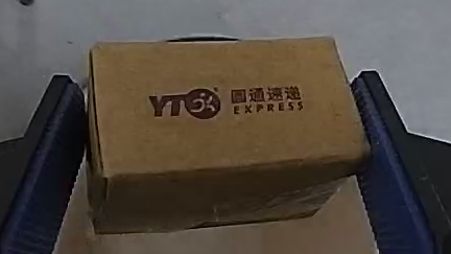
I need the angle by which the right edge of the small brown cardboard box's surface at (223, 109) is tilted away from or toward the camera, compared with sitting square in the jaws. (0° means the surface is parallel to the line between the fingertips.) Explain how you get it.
Normal (right, down, forward): x=0.15, y=-0.34, z=-0.93
Line between the fingertips: x=1.00, y=0.00, z=0.04
Result: Away by 7 degrees.
